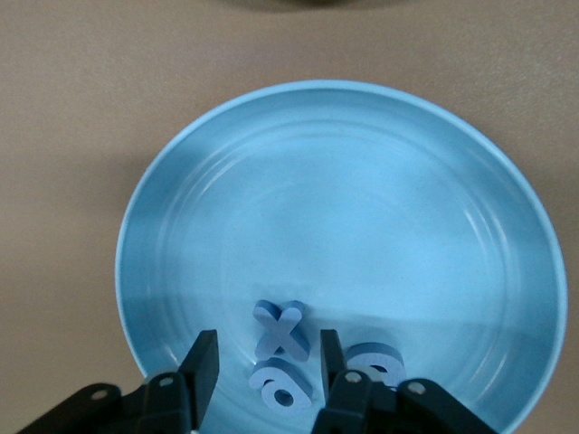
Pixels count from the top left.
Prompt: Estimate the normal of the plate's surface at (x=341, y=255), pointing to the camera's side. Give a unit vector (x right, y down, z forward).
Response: x=-0.19, y=0.24, z=-0.95

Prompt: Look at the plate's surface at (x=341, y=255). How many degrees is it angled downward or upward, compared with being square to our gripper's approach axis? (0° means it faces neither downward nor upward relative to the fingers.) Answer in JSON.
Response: {"direction": "down", "degrees": 7}

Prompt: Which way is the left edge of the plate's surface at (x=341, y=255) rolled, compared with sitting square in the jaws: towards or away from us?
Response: away

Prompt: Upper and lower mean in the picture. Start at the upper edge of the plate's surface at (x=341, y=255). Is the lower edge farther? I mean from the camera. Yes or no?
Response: yes

